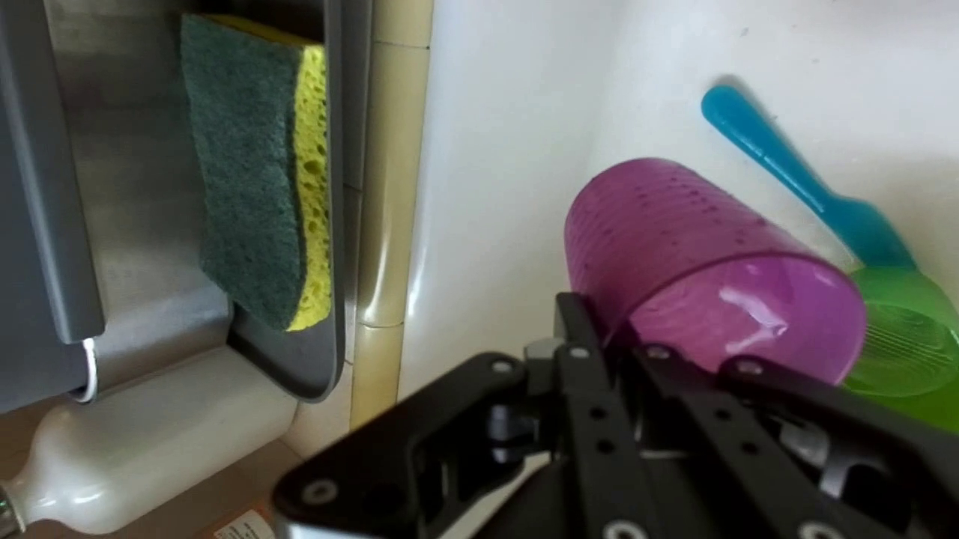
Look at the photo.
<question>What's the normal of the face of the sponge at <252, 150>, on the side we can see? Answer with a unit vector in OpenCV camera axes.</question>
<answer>[-0.59, 0.24, -0.77]</answer>
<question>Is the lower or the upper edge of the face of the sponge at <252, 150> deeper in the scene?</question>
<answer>The lower edge.</answer>
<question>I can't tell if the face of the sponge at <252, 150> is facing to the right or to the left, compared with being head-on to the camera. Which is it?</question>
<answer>To the left.</answer>
